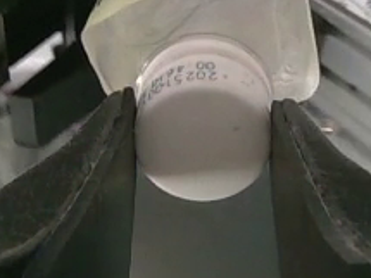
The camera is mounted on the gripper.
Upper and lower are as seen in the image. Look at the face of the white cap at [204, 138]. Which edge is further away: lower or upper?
Lower
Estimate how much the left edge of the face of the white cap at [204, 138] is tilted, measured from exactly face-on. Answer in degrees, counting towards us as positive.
0
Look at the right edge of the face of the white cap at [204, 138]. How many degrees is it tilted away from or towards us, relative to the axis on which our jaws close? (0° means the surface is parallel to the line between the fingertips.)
1 deg away
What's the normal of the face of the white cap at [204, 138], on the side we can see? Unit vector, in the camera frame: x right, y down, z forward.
[-0.03, 0.46, -0.89]
